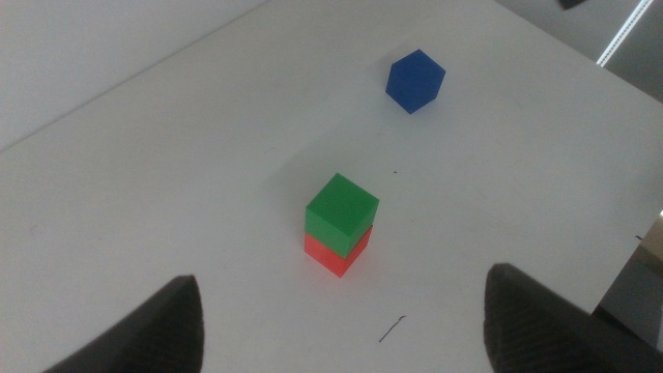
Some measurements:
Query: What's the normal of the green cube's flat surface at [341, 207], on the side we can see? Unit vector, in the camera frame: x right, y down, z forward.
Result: [0.03, -0.43, -0.90]
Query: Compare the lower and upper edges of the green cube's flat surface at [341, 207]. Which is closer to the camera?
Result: Lower.
